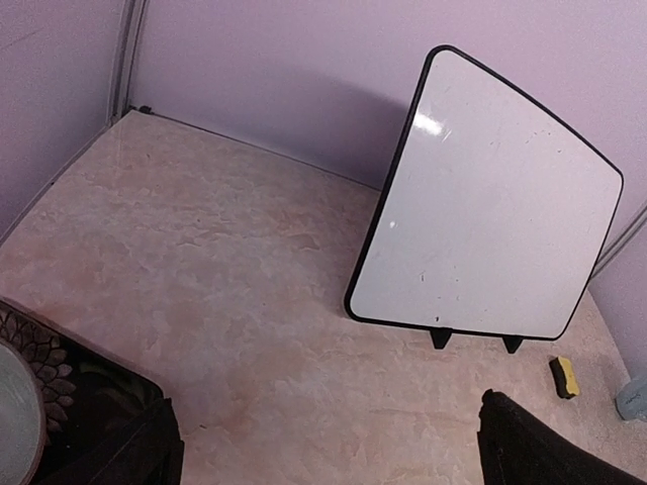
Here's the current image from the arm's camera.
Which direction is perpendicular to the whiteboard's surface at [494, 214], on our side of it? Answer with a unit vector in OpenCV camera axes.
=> [0.24, 0.34, -0.91]
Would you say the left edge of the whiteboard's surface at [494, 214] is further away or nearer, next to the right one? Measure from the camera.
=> Nearer.
